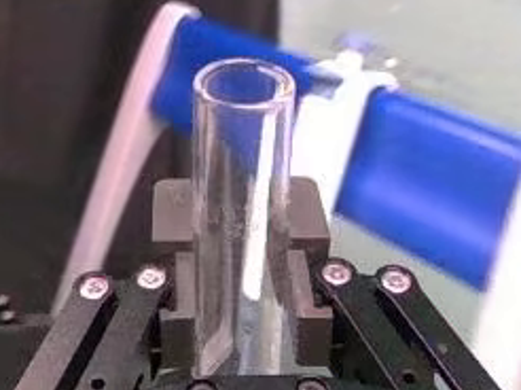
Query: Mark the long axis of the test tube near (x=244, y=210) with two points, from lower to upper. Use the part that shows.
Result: (x=244, y=376) and (x=244, y=59)
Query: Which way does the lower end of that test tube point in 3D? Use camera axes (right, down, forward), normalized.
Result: (-0.02, 0.88, 0.47)
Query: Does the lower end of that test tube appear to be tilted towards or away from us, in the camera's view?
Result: Away
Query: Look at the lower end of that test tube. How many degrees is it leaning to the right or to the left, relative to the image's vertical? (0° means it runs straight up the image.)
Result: 0°
